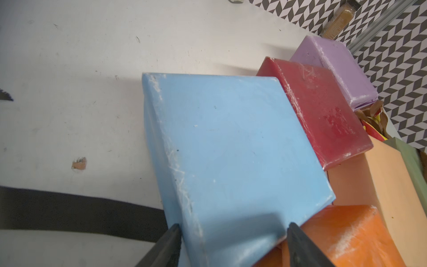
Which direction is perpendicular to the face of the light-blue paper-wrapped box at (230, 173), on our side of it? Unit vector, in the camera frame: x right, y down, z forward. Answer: x=0.37, y=-0.44, z=-0.82
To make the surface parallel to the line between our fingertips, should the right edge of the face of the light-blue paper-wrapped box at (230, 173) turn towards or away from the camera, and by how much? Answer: Turn it 25° towards the camera
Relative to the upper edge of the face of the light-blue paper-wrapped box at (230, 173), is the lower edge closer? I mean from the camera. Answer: Yes
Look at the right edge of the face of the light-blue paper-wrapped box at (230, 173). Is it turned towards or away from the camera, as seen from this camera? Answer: Away
